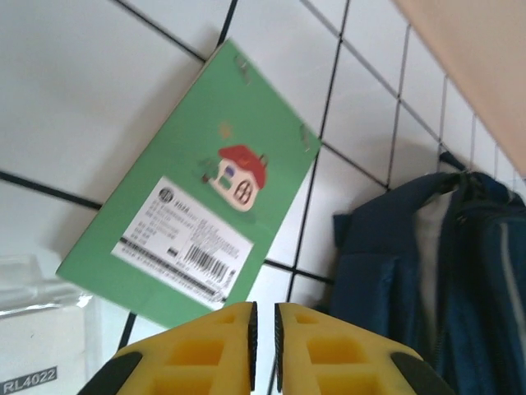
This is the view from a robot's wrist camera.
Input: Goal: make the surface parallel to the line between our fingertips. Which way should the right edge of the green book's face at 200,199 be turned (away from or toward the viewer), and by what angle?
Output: Turn it 39° toward the viewer.
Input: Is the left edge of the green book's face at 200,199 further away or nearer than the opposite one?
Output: Nearer.
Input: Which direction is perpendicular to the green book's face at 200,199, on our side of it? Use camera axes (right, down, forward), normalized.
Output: [0.62, -0.05, -0.78]
